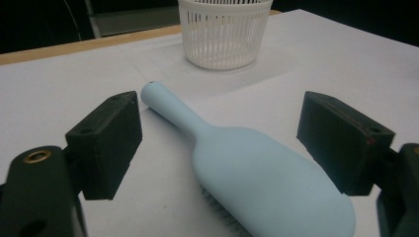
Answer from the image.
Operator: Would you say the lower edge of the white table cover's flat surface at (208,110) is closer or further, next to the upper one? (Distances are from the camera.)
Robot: closer
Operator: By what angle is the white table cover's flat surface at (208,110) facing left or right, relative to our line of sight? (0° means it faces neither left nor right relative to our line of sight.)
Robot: 5 degrees right
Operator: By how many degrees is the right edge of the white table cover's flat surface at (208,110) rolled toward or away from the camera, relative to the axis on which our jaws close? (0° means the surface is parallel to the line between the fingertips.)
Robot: 3 degrees away
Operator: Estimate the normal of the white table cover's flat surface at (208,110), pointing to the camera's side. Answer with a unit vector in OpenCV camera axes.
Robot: [0.06, -0.75, -0.66]
